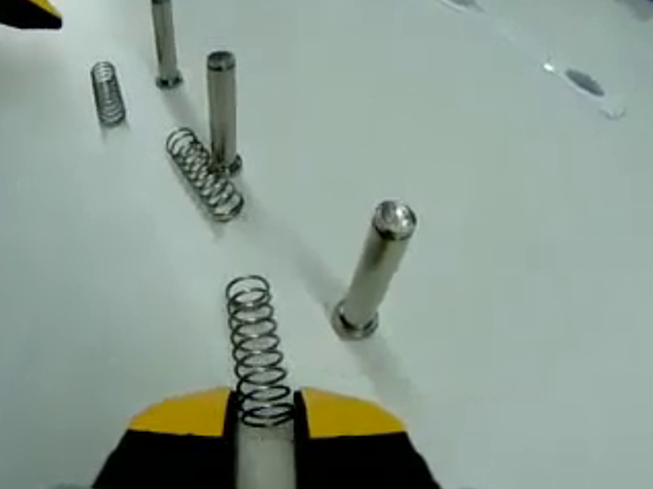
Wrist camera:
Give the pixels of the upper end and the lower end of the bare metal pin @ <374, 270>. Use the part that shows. <400, 202> and <347, 337>
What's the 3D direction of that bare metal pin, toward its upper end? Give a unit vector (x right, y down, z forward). x=0.13, y=-0.62, z=-0.77
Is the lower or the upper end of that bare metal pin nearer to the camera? upper
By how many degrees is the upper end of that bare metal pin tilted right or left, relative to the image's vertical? 21° right
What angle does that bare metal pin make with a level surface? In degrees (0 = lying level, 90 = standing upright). 89°
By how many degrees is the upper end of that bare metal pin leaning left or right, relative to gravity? 1° left
